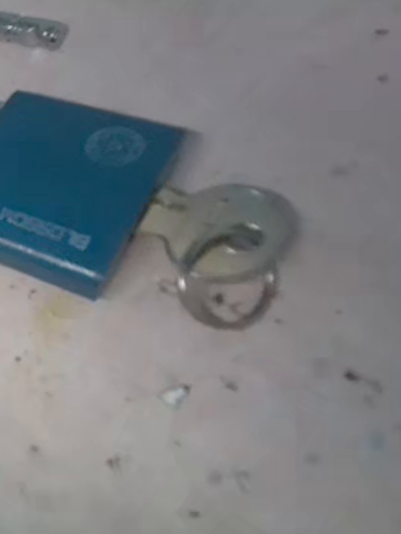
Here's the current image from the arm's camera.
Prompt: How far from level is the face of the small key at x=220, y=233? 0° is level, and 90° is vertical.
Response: 3°

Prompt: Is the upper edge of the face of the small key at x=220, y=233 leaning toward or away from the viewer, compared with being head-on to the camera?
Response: away

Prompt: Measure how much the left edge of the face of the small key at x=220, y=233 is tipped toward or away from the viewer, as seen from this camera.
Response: 10° toward

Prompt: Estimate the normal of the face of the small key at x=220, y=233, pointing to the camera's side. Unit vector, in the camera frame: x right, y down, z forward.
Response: x=0.15, y=-0.38, z=-0.91

